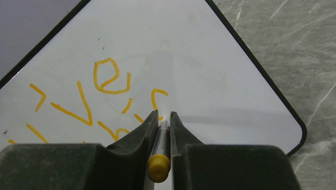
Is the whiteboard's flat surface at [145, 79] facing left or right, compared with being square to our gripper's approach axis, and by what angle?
right by 3°
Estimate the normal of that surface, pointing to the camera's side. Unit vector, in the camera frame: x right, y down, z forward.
(0.01, 0.21, -0.98)
